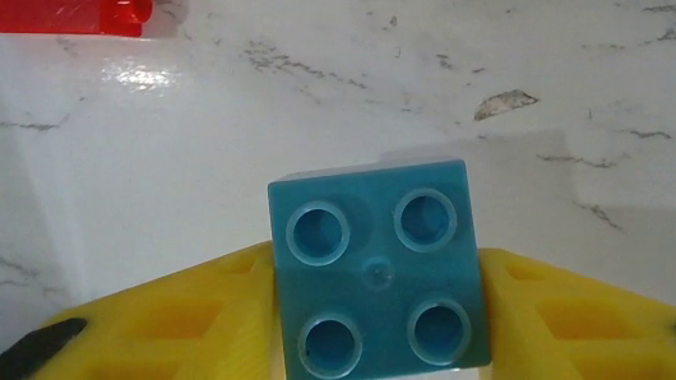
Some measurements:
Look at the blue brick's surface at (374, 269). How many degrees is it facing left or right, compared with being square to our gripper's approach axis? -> 2° right
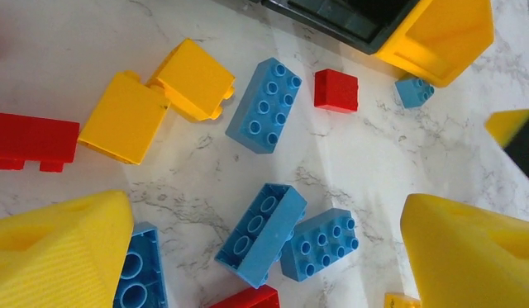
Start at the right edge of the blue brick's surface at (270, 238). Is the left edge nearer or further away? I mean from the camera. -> nearer
